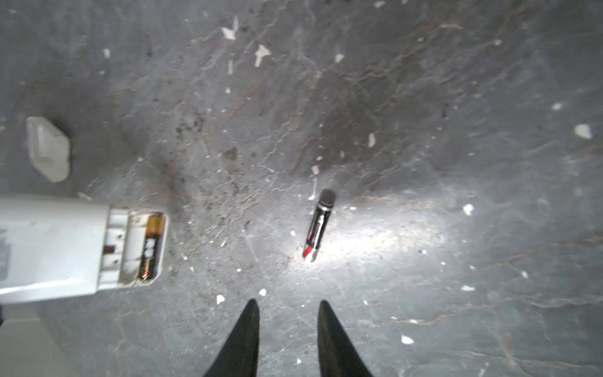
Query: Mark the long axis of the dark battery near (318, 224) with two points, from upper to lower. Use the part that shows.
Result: (329, 190) and (307, 260)
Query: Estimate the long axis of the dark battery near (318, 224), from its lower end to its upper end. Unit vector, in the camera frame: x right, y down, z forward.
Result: x=0.25, y=-0.89, z=-0.37
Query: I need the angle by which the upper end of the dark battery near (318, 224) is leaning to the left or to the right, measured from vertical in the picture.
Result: right by 18 degrees
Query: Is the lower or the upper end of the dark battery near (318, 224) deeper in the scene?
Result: lower
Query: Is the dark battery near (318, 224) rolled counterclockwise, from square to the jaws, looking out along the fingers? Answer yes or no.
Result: no
